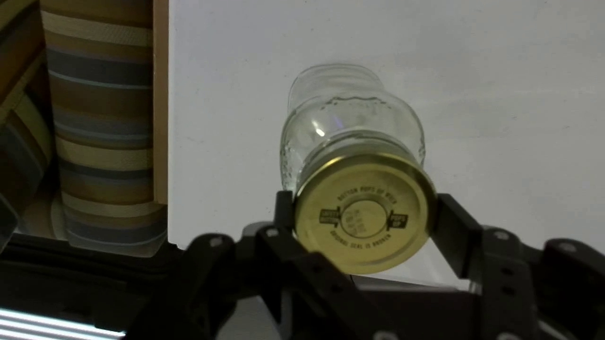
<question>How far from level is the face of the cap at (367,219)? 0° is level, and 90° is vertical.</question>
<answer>7 degrees</answer>
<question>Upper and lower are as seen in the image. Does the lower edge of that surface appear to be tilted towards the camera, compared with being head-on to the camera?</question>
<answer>nope</answer>
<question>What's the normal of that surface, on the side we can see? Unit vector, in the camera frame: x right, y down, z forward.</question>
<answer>(0.04, 0.32, -0.95)</answer>
